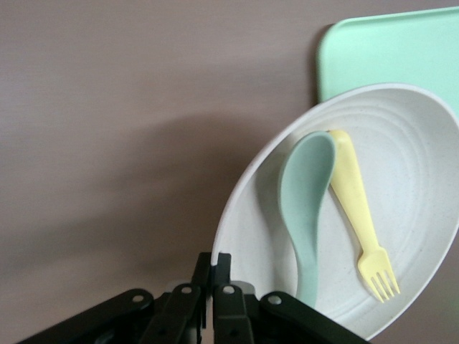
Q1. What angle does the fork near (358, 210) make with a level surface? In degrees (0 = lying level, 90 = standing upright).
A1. 1 deg

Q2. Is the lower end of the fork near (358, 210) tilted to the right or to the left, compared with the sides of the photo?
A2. right

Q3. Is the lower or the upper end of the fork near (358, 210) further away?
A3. lower

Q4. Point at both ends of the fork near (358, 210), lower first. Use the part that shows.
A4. (385, 301) and (333, 129)

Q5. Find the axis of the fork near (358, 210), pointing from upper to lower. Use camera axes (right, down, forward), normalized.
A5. (0.42, 0.83, 0.36)

